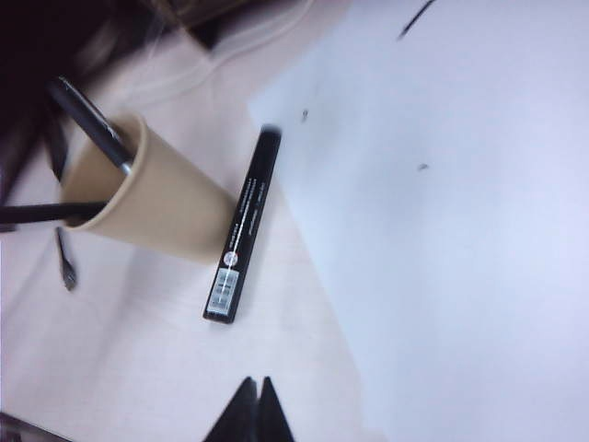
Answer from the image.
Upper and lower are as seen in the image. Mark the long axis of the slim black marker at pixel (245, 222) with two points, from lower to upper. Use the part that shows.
(216, 320) and (273, 127)
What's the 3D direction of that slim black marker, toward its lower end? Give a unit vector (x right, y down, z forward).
(-0.22, 0.90, -0.38)
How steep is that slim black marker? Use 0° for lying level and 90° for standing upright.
2 degrees
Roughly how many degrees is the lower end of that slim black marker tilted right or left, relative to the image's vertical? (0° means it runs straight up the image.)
16 degrees left
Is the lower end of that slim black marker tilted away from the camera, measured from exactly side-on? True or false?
false
